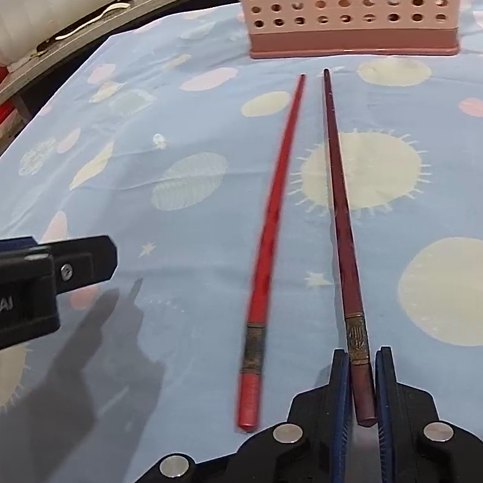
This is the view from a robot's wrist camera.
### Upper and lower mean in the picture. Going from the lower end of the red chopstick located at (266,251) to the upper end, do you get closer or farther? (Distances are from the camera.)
Farther

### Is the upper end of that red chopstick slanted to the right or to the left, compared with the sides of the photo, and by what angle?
9 deg to the right

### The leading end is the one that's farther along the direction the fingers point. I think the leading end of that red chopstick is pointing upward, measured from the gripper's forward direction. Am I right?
Yes

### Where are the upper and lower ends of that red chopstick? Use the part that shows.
(303,74) and (246,431)

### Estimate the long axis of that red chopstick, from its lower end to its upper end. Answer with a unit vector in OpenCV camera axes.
(0.17, -0.78, 0.61)

